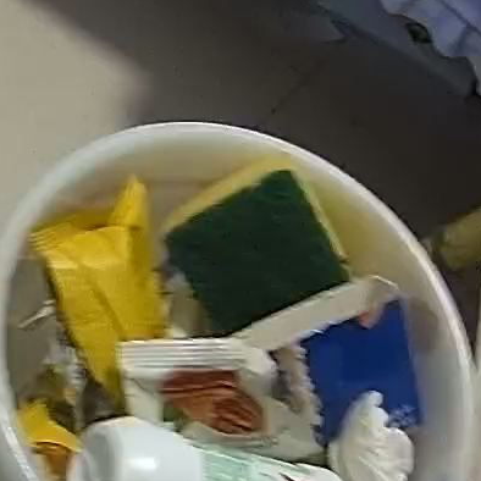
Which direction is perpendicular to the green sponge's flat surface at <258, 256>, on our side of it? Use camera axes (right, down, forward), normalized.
[-0.04, 0.25, -0.97]
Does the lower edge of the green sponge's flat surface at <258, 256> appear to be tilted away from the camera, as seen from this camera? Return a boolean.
true
